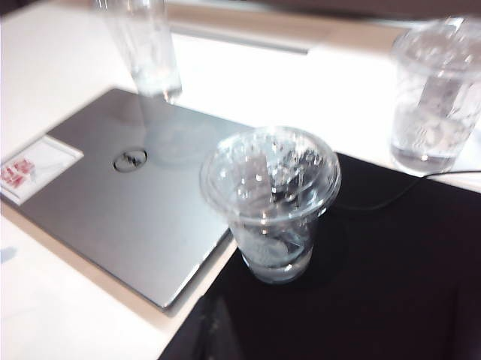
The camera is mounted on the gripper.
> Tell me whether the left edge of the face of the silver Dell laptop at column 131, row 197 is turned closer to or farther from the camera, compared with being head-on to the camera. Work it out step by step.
Normal (right, down, forward): (-0.14, -0.69, -0.71)
Result: Farther
